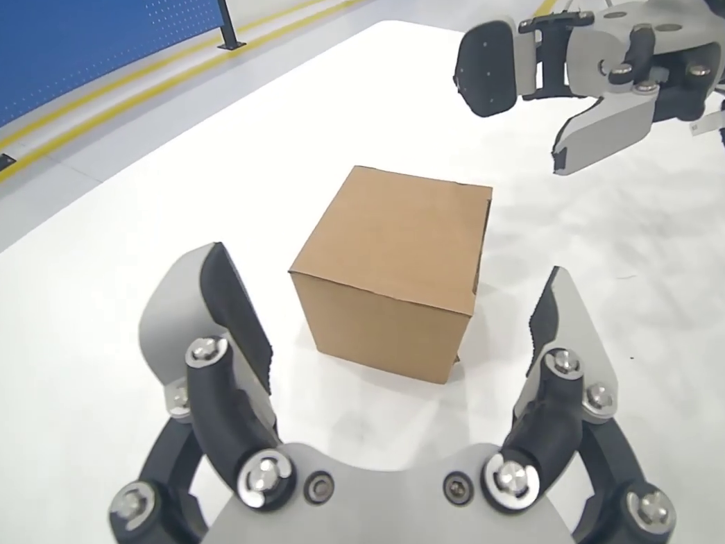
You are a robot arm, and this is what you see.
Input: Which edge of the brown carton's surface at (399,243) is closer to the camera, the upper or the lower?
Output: Lower.
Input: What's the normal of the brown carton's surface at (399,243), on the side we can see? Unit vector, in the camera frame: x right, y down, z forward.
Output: x=-0.04, y=-0.59, z=-0.80
